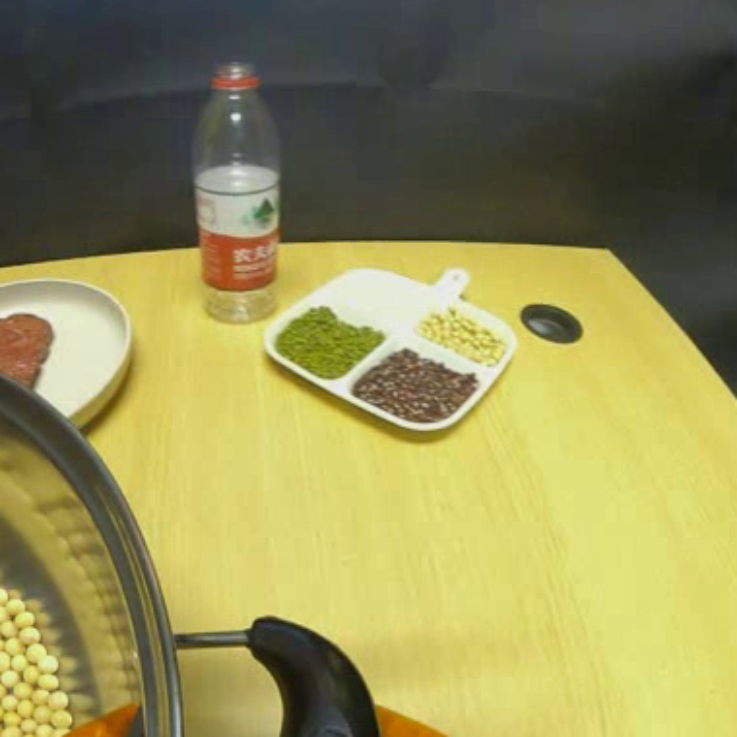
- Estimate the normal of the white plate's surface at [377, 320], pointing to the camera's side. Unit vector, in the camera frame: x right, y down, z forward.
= [0.05, -0.73, -0.68]
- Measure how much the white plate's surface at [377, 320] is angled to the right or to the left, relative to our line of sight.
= 5 degrees right
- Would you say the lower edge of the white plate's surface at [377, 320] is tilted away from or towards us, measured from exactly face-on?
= Towards
